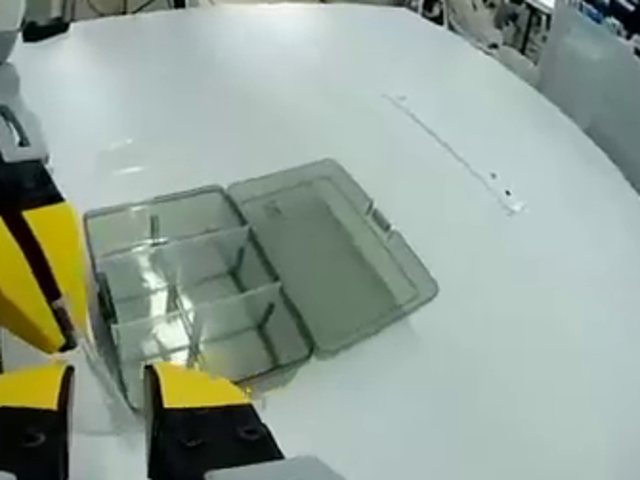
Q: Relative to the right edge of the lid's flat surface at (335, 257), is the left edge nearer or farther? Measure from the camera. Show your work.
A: Normal (right, down, forward): [0.28, -0.69, -0.67]
Result: Nearer
